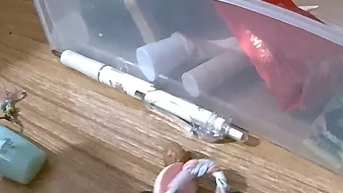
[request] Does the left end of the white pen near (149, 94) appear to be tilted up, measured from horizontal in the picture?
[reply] yes
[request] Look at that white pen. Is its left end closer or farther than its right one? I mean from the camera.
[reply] farther
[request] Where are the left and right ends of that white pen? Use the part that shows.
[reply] (53, 49) and (246, 141)
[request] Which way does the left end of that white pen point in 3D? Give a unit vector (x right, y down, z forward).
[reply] (-0.83, -0.39, 0.41)
